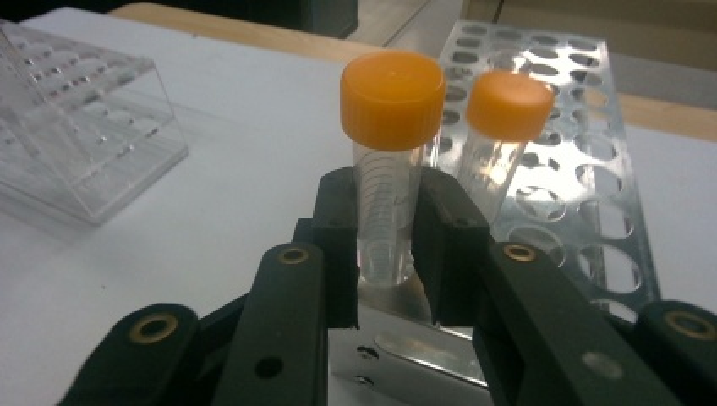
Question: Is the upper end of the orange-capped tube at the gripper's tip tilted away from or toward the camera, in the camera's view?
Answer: Toward the camera.

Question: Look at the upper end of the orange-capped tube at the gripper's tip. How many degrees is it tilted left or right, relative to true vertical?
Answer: 2° left.

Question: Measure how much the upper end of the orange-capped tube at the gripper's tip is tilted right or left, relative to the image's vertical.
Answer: 4° right.

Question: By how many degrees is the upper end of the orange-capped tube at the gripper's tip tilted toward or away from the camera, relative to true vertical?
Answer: 5° toward the camera.

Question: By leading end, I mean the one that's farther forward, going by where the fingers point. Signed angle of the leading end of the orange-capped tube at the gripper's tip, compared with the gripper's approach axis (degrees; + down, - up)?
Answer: 57

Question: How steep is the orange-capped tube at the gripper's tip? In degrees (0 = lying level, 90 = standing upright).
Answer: 84°.

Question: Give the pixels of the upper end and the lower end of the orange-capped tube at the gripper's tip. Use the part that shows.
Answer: (396, 51) and (381, 284)

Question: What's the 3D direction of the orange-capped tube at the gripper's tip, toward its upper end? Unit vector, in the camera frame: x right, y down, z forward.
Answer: x=-0.02, y=-0.62, z=-0.78

